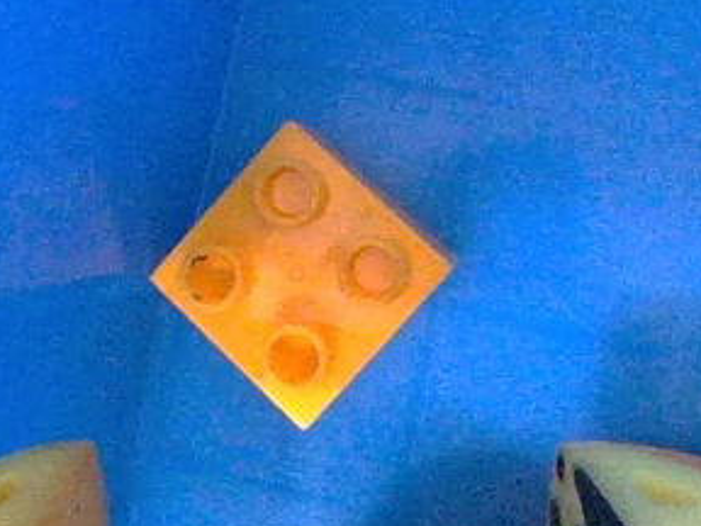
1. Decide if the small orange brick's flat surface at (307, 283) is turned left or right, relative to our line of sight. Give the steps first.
Normal (right, down, forward): (-0.11, 0.01, -0.99)
Result: left
